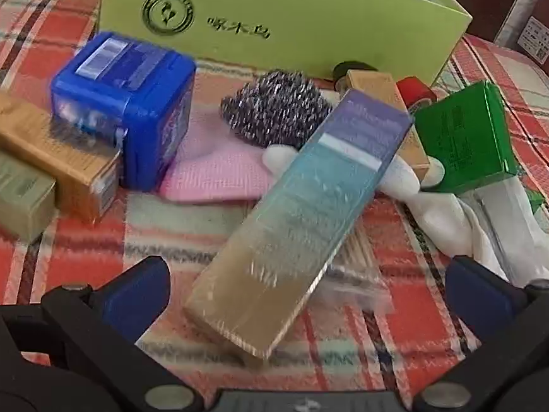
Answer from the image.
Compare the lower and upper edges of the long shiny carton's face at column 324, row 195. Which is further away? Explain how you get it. Normal (right, down, forward): (0.12, -0.51, -0.85)
Result: Upper
